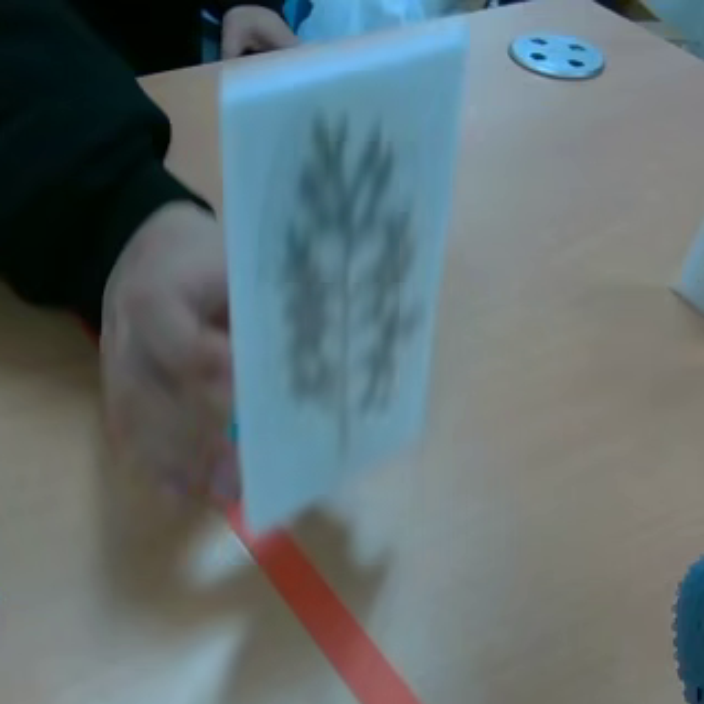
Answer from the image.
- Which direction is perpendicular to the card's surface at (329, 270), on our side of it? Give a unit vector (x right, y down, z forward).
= (0.69, 0.39, -0.61)
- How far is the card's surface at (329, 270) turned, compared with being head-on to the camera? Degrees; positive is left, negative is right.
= -46
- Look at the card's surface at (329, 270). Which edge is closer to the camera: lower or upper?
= upper
